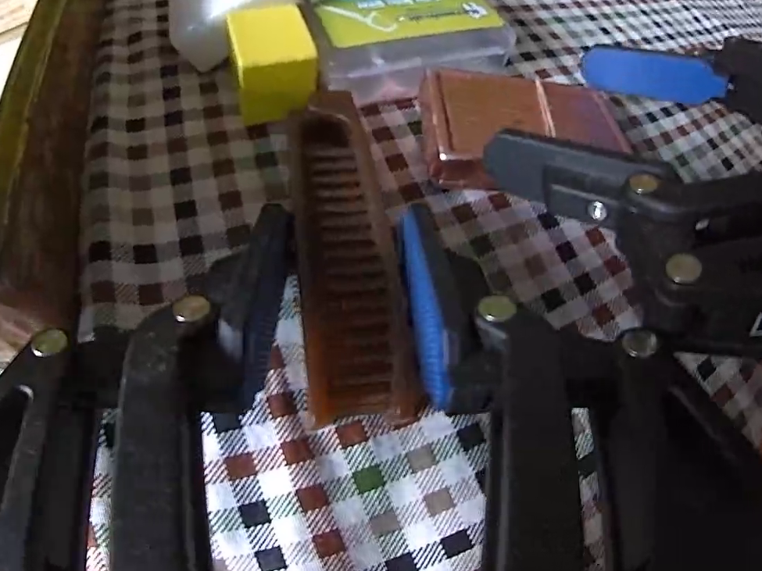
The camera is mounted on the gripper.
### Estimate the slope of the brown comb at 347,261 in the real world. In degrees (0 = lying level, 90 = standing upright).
2°

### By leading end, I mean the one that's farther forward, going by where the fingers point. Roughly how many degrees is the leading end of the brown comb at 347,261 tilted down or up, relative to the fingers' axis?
up by 32°

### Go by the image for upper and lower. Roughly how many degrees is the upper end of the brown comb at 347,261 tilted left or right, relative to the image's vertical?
left by 9°

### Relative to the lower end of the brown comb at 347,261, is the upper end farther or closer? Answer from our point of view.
farther

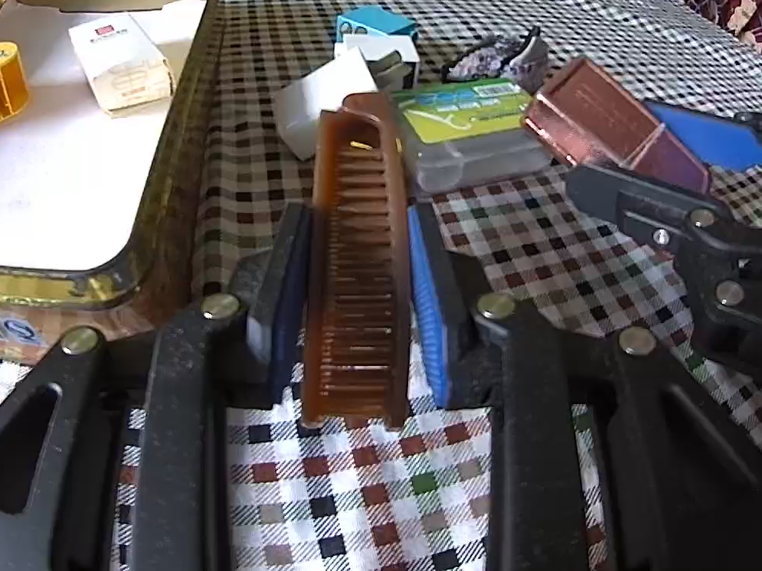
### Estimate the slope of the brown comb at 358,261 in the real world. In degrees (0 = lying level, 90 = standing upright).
16°

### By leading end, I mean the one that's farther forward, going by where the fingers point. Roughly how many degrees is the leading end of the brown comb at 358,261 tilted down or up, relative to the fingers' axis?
up by 33°

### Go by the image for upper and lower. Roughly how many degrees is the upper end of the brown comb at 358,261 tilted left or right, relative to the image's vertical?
0°

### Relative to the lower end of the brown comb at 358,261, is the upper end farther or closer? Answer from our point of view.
farther

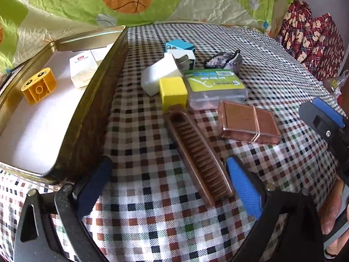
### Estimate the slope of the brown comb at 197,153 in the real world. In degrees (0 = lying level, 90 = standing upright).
1°

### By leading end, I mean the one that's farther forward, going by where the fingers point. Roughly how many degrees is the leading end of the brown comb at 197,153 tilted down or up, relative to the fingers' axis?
up by 37°

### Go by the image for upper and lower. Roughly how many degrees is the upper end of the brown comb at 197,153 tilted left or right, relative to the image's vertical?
left by 28°

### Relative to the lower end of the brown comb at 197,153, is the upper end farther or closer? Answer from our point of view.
farther

